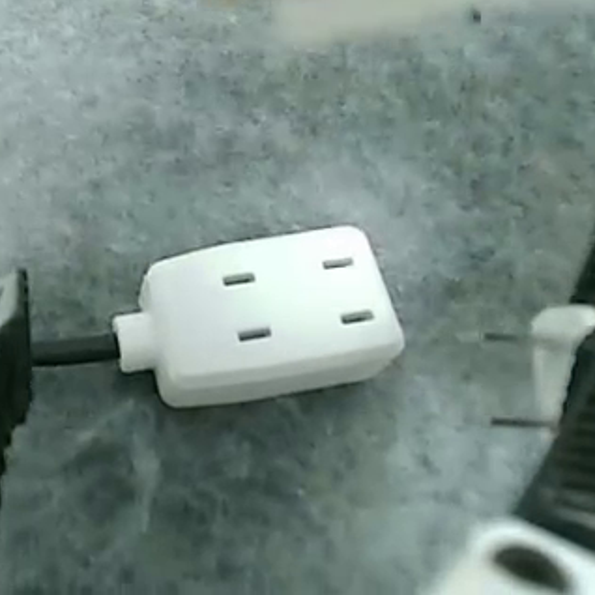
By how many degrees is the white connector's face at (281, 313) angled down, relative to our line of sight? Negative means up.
-21
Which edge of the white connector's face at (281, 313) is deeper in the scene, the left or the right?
right
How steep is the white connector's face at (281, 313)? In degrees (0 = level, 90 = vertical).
5 degrees
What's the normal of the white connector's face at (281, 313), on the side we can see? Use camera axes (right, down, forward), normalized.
[0.23, -0.37, -0.90]
